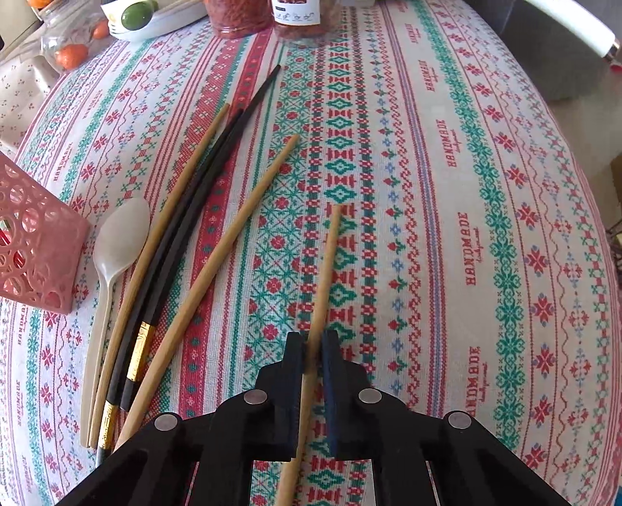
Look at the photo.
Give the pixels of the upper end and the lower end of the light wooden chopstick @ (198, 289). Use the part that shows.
(298, 135) and (121, 452)
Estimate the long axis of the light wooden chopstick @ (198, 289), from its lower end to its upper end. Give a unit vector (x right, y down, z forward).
x=0.46, y=-0.84, z=0.28
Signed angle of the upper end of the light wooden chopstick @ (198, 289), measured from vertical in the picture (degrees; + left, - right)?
-29
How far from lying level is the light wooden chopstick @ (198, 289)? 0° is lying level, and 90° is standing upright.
1 deg.
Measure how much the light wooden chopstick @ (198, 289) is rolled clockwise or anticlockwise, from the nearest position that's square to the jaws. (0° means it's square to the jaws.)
Clockwise by 31 deg.
